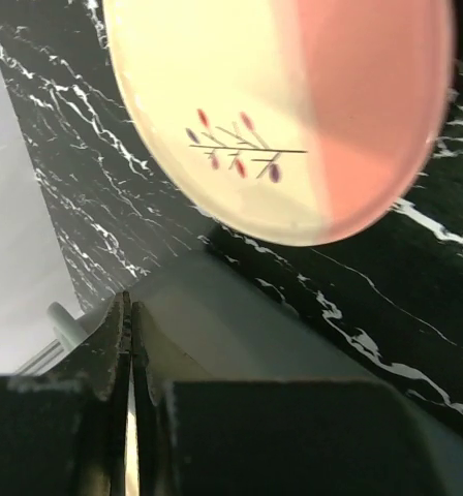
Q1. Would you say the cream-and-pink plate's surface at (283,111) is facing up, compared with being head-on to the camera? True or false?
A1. false

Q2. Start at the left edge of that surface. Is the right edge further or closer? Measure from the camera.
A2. closer

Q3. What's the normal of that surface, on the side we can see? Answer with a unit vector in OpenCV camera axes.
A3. (-0.64, 0.56, -0.53)

